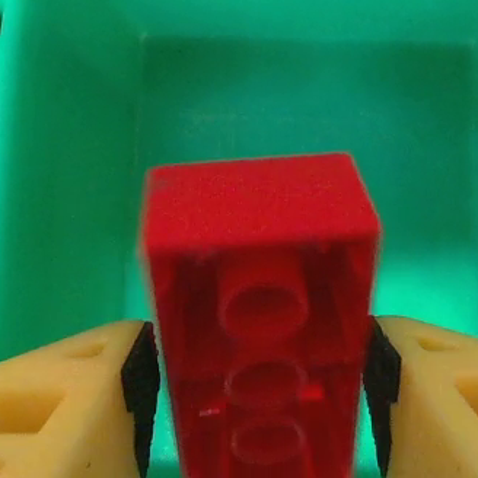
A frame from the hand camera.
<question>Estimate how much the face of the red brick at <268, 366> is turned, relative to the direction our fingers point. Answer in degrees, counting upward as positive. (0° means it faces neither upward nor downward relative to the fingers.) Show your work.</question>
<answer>Normal (right, down, forward): (0.03, 0.62, -0.78)
Fingers: (0.01, -0.59, 0.81)
Result: -2</answer>
